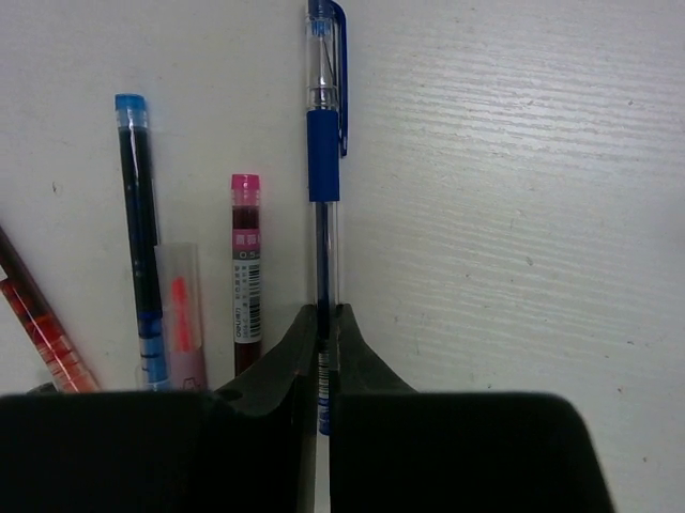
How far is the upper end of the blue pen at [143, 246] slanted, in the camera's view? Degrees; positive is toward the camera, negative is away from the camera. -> 6
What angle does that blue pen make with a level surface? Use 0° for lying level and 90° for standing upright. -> 0°
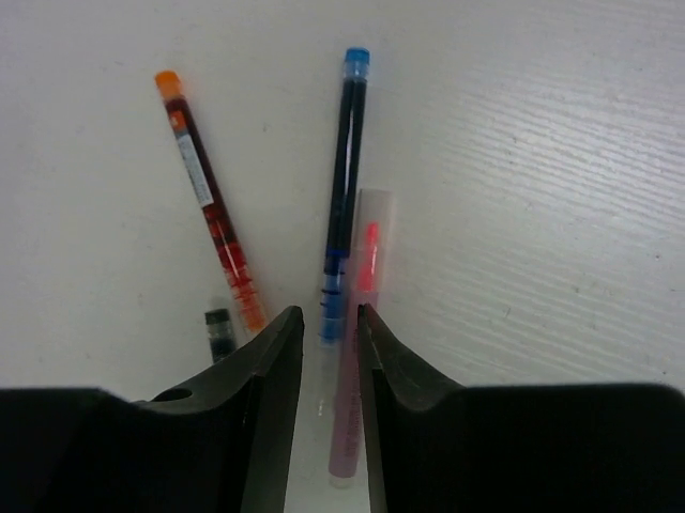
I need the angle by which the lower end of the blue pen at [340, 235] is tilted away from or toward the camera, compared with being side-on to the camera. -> 4° away from the camera
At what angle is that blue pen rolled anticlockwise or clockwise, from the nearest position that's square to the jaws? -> 8° clockwise
